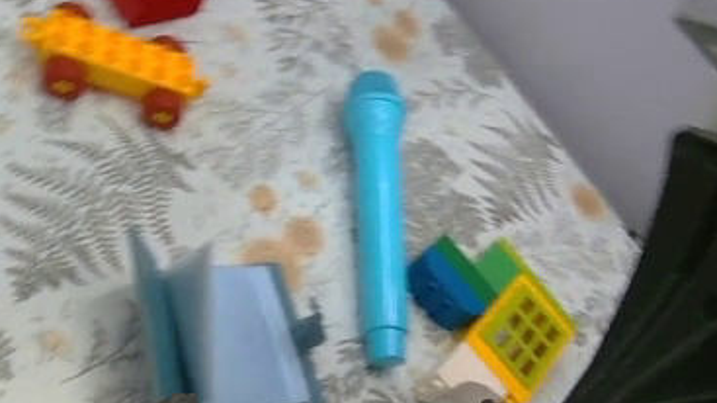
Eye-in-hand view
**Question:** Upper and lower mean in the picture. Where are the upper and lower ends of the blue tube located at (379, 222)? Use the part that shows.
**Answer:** (371, 71) and (386, 368)

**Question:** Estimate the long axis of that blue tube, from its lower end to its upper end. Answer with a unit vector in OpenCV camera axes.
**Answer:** [-0.04, -0.87, 0.49]

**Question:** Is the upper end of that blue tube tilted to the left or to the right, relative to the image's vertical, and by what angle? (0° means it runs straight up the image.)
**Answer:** 3° left

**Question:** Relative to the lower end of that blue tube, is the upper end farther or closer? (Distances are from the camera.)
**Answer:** Farther

